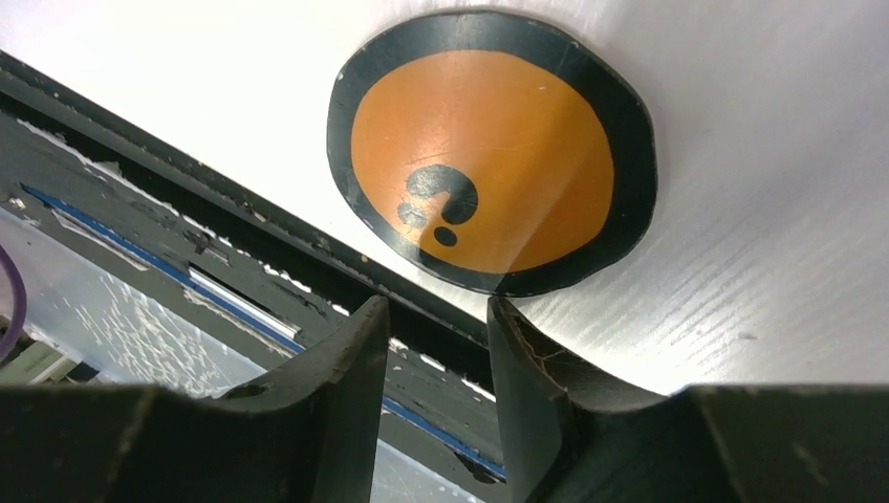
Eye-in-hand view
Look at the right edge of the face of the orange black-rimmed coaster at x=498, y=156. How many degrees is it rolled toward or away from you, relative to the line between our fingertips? Toward me by 25 degrees
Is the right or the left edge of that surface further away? The left edge
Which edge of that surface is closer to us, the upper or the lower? The upper edge
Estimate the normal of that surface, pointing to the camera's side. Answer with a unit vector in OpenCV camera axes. (-0.43, 0.64, -0.64)
